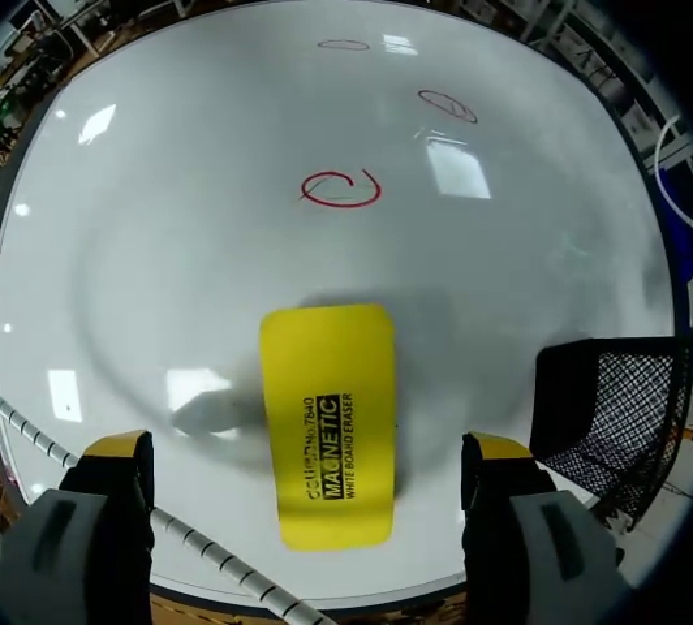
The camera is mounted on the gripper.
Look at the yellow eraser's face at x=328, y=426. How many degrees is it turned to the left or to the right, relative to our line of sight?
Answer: 1 deg right
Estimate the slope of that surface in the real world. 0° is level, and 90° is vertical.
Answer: 1 deg
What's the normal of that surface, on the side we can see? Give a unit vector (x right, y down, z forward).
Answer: (0.08, -0.10, -0.99)
